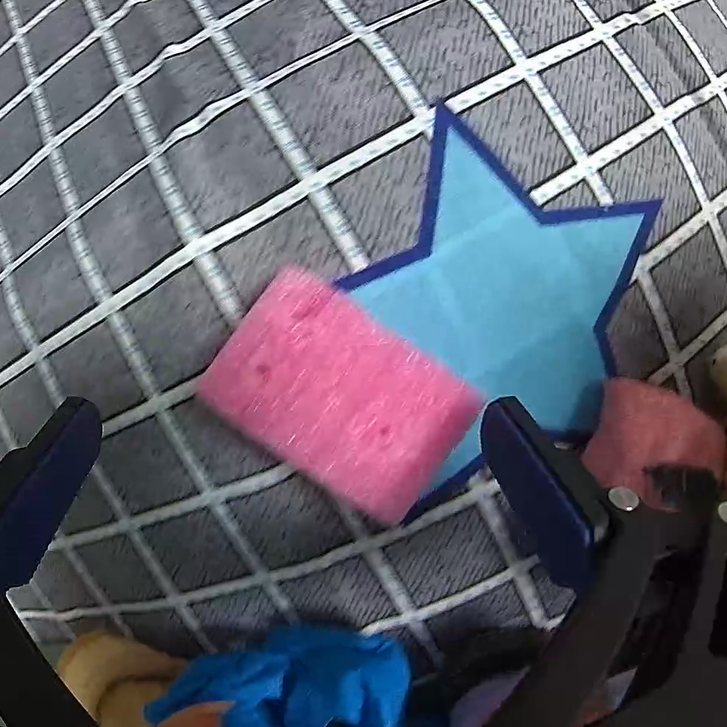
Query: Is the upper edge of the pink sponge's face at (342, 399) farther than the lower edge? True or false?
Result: False
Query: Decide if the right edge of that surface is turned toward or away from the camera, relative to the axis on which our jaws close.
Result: Toward
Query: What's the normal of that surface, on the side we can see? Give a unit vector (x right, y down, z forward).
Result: x=-0.03, y=0.13, z=-0.99
